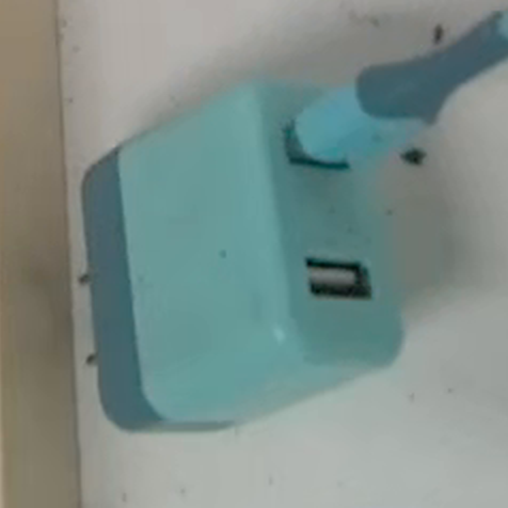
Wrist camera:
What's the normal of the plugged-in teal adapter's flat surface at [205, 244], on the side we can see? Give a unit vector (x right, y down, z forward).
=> (-0.62, -0.11, -0.78)
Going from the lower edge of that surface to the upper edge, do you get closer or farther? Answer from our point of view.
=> farther
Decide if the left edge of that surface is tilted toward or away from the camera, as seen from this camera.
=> away from the camera
